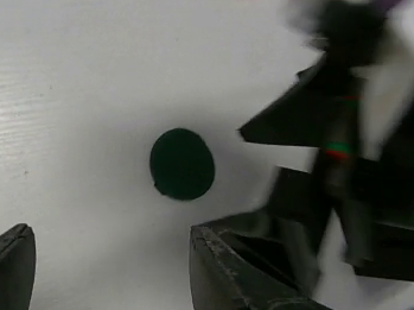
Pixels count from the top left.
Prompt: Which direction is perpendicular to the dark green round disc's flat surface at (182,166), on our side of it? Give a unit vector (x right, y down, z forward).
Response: [0.56, -0.15, -0.82]

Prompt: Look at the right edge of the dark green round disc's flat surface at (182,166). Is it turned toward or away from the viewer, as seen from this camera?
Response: away

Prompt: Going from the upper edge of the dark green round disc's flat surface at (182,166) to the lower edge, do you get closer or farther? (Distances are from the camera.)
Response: closer

